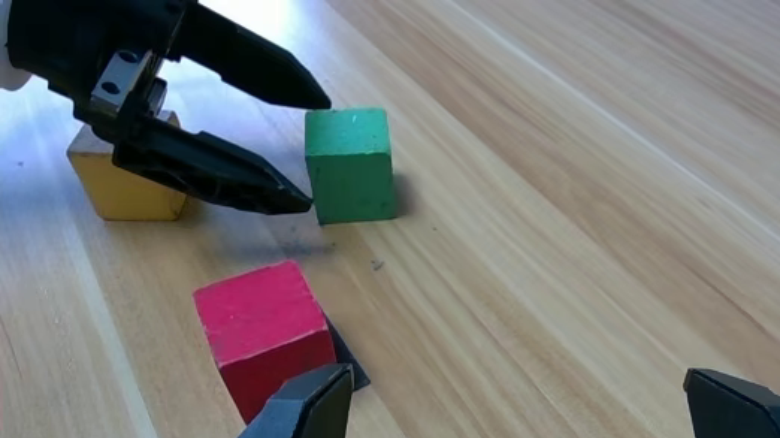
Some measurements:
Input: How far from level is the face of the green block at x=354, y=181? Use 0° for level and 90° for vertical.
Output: 88°
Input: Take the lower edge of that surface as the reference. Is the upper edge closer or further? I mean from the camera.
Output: closer
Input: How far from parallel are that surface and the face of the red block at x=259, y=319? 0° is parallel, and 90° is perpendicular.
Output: 87°
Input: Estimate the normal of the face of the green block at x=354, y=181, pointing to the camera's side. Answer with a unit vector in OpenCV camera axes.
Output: x=0.04, y=0.59, z=-0.80
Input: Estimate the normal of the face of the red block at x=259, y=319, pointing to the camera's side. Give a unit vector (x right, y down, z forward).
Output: x=-0.07, y=-0.77, z=-0.64
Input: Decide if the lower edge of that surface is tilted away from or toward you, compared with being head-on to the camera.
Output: toward
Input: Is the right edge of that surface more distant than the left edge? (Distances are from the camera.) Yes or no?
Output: no
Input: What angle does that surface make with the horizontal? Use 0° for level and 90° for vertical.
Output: 1°
